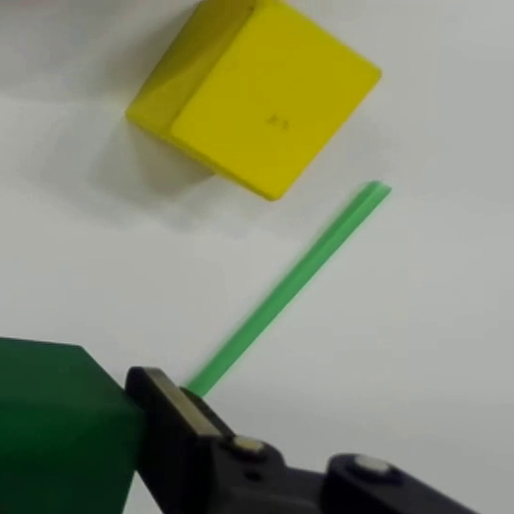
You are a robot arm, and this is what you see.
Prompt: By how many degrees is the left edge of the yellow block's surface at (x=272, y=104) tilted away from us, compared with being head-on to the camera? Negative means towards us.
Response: -26

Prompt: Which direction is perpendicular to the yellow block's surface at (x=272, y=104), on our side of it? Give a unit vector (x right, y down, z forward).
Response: (0.42, 0.29, -0.86)

